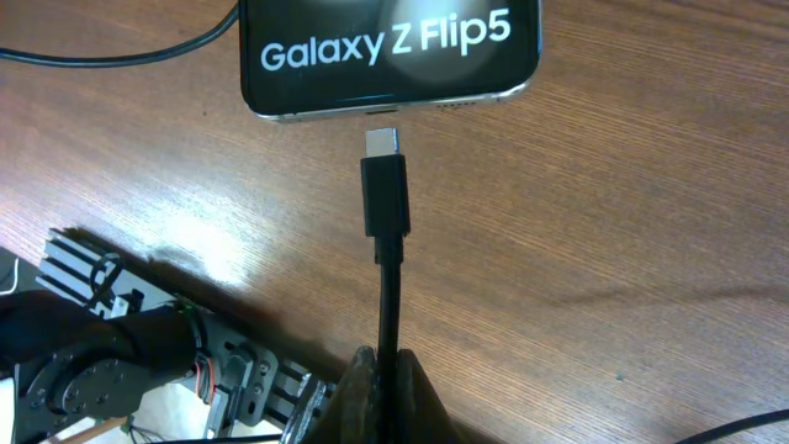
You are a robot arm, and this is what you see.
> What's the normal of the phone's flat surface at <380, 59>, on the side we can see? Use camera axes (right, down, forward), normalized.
(-0.19, 0.05, -0.98)
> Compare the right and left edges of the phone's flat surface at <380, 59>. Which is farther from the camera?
the left edge
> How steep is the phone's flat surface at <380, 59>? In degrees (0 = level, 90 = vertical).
7 degrees
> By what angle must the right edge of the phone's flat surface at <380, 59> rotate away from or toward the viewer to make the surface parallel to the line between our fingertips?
turn it 11 degrees away from the viewer
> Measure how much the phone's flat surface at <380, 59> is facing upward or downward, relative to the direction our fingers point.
22 degrees upward
